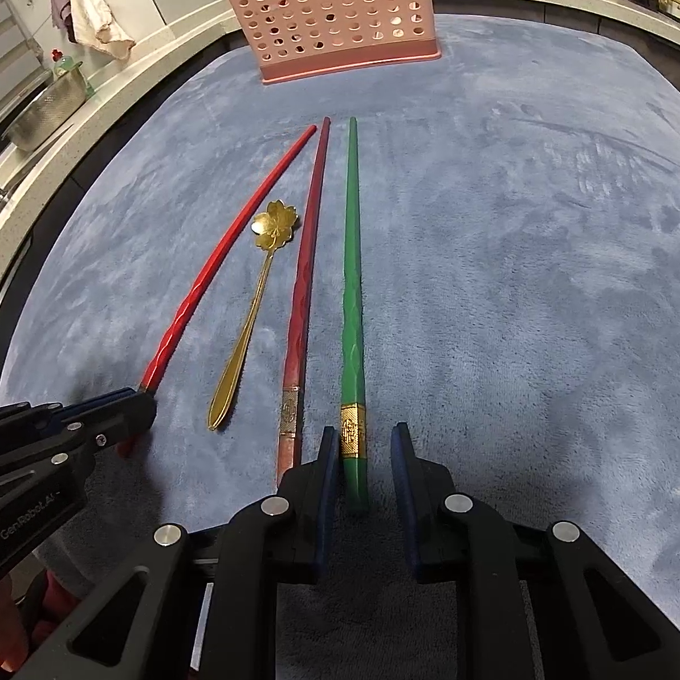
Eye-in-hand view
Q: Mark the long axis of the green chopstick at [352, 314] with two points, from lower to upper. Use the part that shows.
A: [355, 511] and [352, 117]
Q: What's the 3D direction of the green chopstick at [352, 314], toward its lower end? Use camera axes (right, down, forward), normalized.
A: (-0.01, 0.89, -0.45)
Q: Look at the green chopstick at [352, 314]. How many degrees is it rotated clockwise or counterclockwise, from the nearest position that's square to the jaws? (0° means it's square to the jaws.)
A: 2 deg counterclockwise
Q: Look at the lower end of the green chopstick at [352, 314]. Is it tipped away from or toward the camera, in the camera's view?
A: toward
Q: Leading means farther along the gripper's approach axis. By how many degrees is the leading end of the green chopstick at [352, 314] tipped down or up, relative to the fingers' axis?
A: 51 deg up
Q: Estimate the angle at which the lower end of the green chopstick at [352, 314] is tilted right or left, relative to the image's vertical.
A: 0 deg
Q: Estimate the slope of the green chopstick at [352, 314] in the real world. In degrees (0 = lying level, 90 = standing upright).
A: 1 deg
